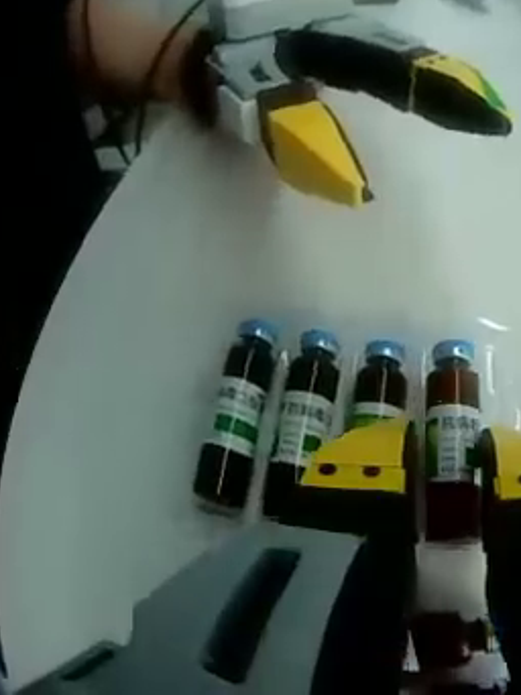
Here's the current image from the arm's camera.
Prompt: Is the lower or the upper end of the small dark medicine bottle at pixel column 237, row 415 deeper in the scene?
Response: upper

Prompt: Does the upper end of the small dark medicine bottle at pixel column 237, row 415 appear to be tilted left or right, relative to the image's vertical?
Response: right

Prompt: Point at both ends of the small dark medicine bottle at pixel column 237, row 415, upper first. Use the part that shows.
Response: column 263, row 320 and column 217, row 509

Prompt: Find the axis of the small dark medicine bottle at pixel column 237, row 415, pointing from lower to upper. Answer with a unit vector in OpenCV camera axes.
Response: x=0.27, y=-0.85, z=0.45

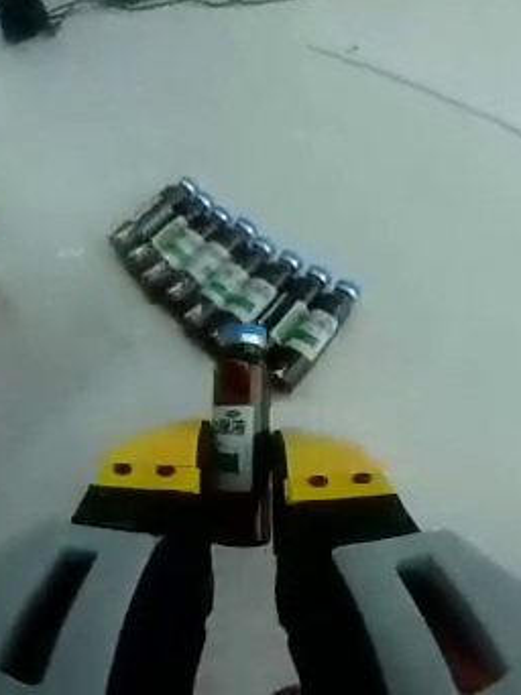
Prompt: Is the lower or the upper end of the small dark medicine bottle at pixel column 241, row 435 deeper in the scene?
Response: upper

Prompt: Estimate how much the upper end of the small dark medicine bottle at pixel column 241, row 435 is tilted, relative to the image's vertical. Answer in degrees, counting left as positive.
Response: 0

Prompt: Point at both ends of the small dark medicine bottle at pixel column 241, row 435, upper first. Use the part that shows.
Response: column 242, row 324 and column 241, row 545

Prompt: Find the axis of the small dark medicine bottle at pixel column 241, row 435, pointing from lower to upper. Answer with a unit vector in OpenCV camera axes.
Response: x=-0.01, y=-0.92, z=0.40

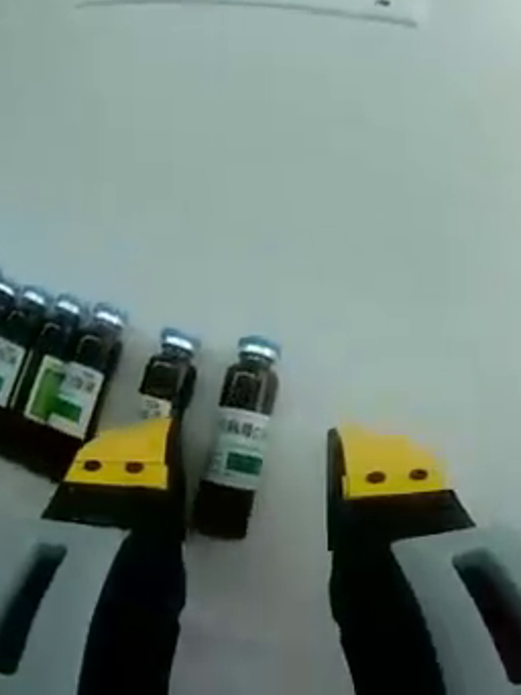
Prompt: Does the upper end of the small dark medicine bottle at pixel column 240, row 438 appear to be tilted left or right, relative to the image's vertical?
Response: right

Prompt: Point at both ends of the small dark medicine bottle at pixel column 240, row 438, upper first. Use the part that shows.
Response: column 261, row 337 and column 219, row 537

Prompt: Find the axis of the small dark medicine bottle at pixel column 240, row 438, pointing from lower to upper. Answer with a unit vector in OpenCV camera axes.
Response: x=0.19, y=-0.95, z=0.27

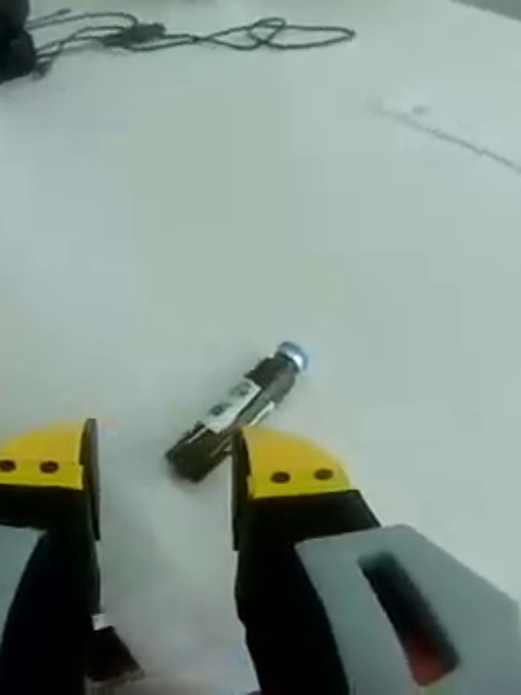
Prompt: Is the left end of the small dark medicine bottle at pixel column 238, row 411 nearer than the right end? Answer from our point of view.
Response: yes

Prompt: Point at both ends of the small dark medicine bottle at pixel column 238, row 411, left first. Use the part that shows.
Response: column 174, row 470 and column 300, row 348

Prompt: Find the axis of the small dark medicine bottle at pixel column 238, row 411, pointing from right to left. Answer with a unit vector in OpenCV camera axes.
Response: x=-0.65, y=0.66, z=-0.38

